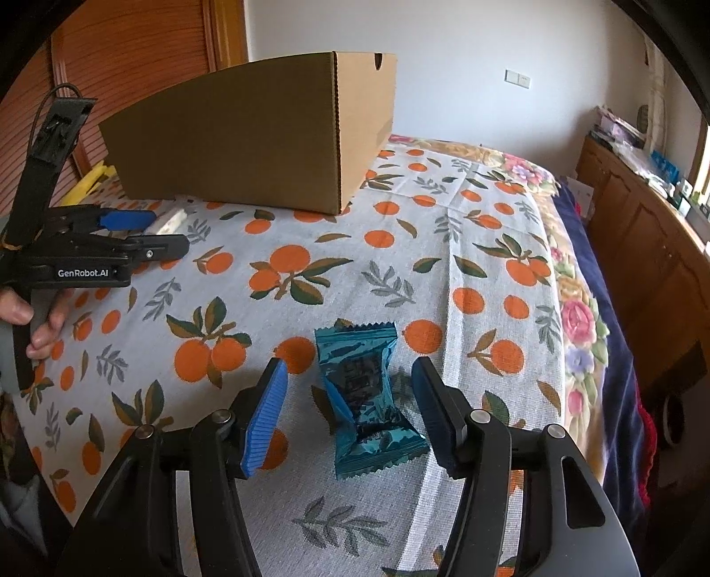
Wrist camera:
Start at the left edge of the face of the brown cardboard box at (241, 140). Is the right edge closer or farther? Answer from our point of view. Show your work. Normal (right, down, forward): [-0.27, 0.75, -0.60]
Result: Closer.
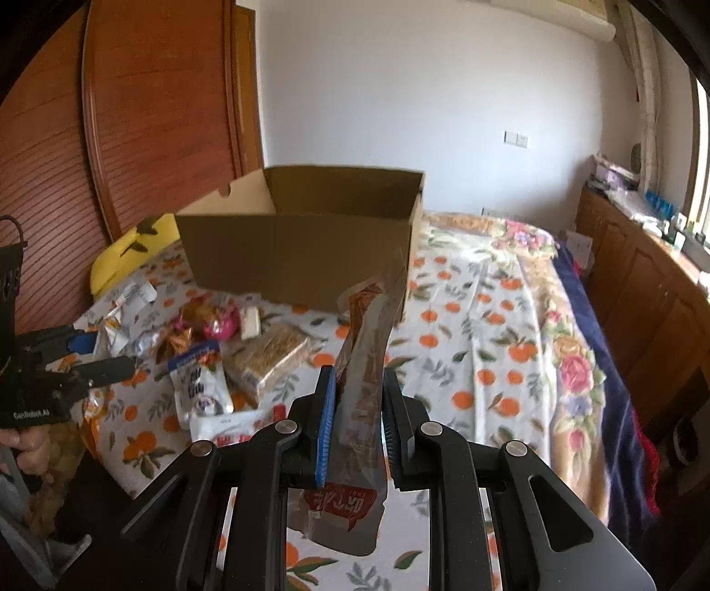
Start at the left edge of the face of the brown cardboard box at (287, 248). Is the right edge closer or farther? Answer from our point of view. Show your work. Normal (right, down, forward): [-0.26, 0.62, -0.74]
Result: Closer.
